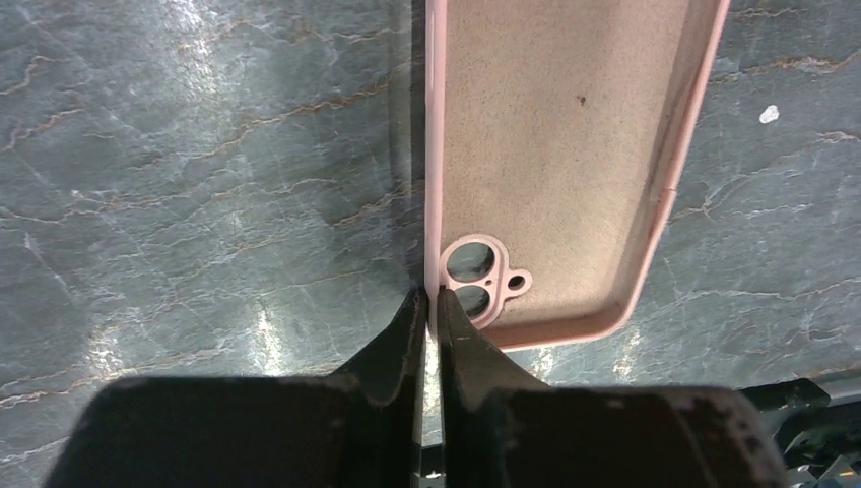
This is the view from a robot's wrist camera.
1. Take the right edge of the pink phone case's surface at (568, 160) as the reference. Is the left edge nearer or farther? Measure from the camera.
nearer
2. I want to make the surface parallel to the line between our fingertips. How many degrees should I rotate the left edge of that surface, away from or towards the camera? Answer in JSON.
{"turn": "away", "degrees": 12}
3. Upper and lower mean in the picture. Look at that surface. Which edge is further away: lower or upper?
the lower edge
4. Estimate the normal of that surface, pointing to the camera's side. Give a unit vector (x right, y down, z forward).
x=0.20, y=0.50, z=-0.84
